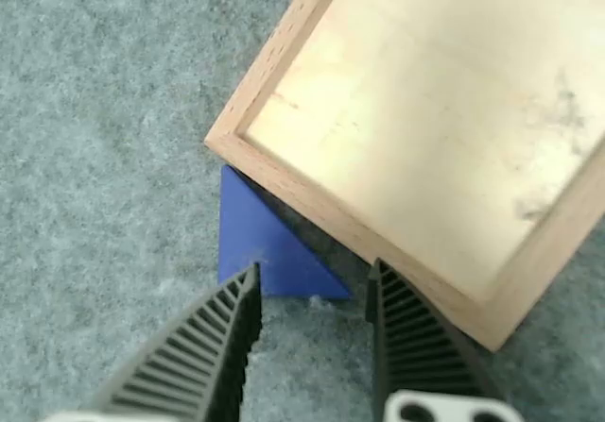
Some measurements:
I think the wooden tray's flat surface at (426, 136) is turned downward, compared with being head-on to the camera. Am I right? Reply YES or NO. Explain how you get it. Normal (right, down, forward): [-0.24, -0.08, -0.97]
Result: NO
